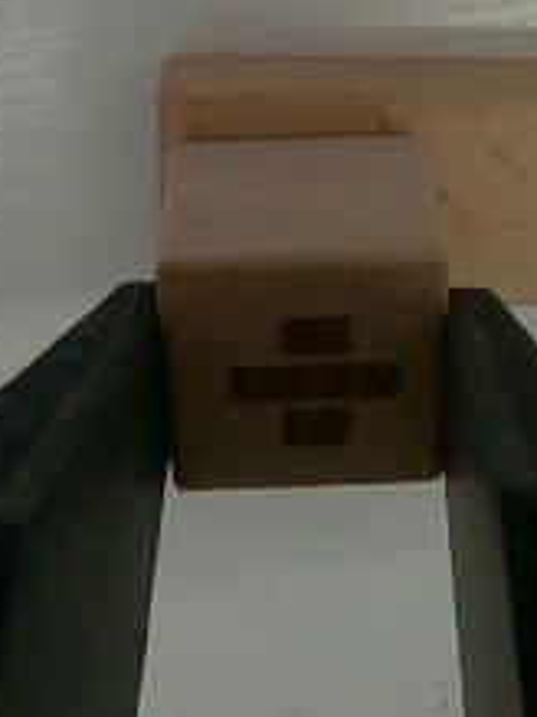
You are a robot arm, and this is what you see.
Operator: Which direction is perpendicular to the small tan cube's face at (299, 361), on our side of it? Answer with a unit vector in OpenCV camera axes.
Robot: [0.02, 0.46, -0.89]
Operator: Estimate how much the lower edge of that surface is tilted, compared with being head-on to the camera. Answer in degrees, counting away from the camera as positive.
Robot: 28
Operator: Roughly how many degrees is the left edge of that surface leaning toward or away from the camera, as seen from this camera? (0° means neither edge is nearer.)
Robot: toward the camera by 3 deg
